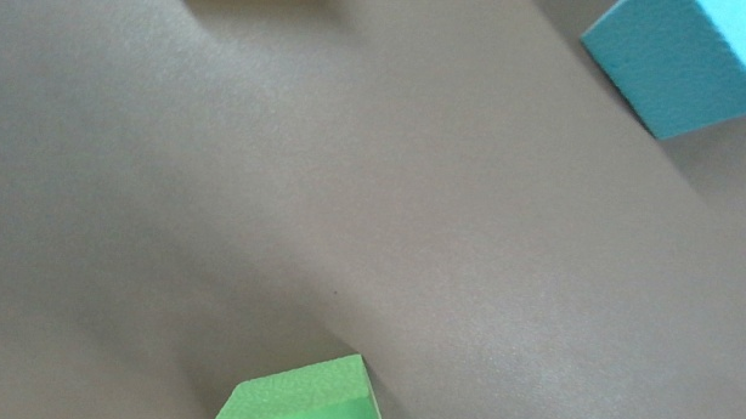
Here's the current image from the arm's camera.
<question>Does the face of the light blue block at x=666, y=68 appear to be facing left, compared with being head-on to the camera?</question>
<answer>Yes.</answer>
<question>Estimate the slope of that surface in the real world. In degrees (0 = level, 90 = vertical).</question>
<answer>85°.</answer>
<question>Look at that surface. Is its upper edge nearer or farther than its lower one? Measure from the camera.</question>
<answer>Nearer.</answer>
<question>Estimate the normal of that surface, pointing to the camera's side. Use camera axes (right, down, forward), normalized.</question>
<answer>x=-0.73, y=0.66, z=-0.17</answer>
